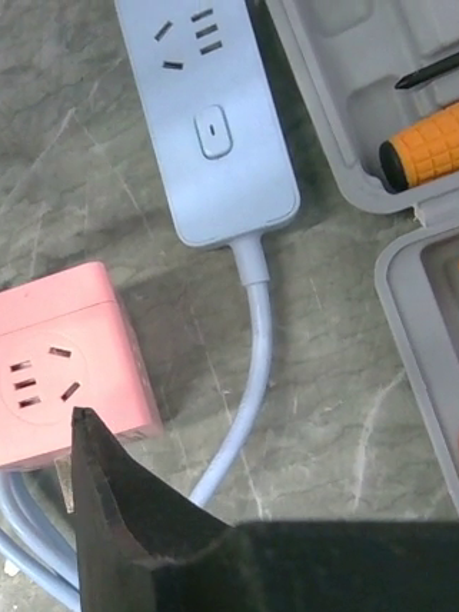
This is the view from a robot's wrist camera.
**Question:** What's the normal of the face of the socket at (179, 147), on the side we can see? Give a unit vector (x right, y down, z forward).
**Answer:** (-0.11, -0.01, -0.99)

